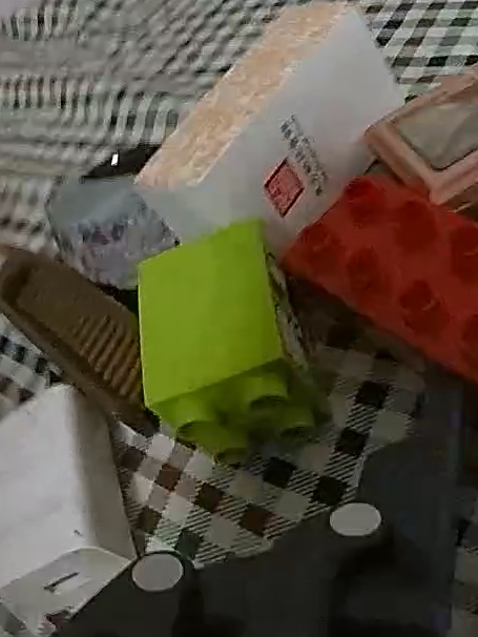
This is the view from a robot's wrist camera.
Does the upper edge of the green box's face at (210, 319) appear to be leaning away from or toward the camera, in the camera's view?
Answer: away
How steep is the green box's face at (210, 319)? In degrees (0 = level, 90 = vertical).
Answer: 4 degrees
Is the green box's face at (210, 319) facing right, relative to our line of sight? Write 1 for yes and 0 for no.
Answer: 0
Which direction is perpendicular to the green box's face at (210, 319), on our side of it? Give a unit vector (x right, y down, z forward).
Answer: (-0.46, -0.47, -0.75)
